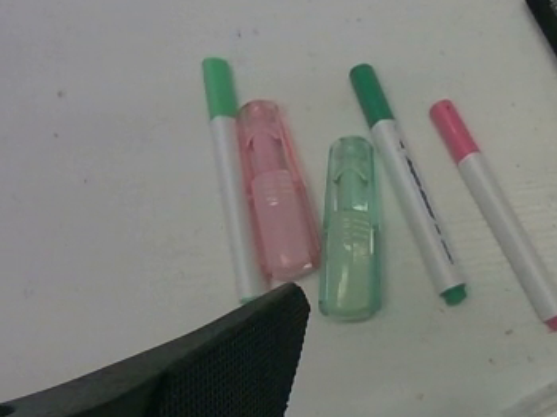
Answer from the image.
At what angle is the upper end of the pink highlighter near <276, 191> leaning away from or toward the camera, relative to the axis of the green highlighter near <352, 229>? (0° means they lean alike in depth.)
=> Away by 4 degrees.
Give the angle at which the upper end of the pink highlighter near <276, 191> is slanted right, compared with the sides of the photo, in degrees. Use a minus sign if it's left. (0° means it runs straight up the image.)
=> -12
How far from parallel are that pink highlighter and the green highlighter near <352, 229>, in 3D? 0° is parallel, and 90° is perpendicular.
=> 13 degrees.
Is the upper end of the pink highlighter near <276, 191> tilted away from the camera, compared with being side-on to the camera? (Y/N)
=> Y
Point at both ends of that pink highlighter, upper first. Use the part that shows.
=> <256, 100> and <295, 279>
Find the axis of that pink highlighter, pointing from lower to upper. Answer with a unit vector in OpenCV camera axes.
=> x=-0.19, y=-0.94, z=0.30
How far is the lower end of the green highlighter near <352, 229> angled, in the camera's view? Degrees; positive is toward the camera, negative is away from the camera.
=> 12
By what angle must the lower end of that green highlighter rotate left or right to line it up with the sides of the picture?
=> 0 degrees.
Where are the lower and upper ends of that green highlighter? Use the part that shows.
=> <352, 320> and <352, 137>
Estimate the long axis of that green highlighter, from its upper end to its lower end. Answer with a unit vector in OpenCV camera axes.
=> x=-0.03, y=0.97, z=-0.24
